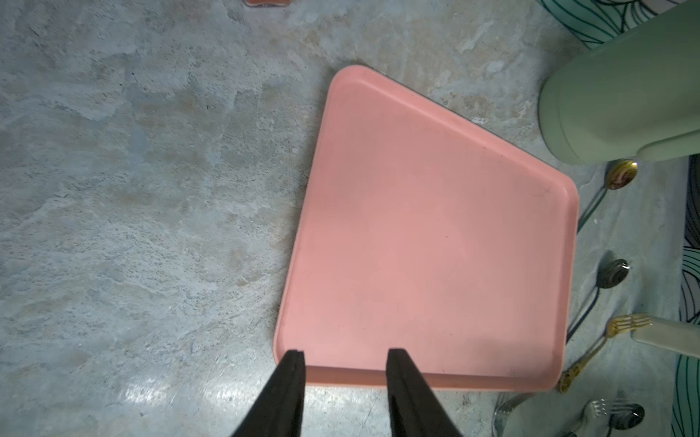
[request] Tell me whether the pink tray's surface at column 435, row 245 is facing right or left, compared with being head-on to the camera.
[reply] Right.
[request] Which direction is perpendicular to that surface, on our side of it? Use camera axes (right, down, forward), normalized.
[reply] (0.38, -0.04, -0.93)
